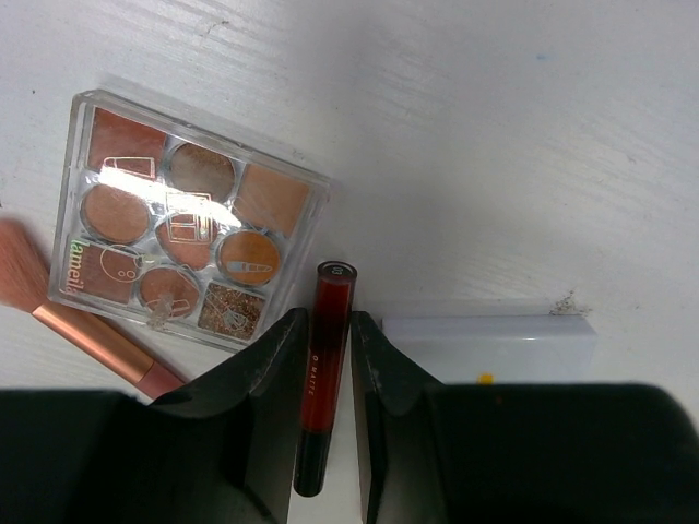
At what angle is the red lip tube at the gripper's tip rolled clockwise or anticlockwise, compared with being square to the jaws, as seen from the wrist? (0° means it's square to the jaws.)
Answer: 7° clockwise.
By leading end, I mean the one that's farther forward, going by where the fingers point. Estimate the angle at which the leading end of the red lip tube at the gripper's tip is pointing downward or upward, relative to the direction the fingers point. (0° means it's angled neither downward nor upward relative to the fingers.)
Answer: 68° upward.
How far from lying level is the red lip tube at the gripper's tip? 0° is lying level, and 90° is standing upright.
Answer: 3°.
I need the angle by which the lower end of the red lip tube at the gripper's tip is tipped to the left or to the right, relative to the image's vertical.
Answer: 7° to the left.
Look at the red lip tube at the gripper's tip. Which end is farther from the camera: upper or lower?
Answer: The lower end.
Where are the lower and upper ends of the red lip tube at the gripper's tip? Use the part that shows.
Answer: (308, 496) and (337, 261)
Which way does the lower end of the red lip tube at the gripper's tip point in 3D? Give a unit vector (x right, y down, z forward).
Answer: x=-0.12, y=0.88, z=0.46
